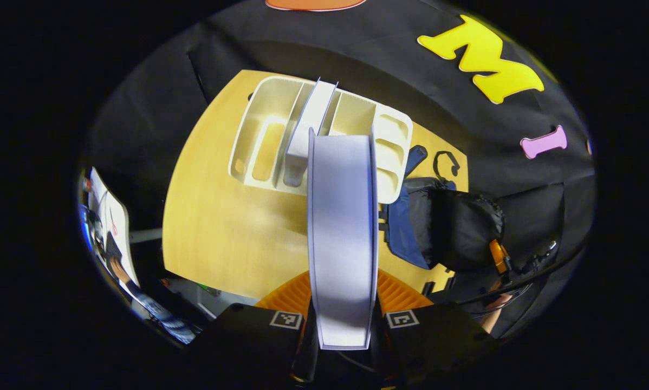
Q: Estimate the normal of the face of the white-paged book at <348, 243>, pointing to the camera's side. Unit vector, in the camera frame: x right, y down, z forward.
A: [-0.11, -0.06, -0.99]
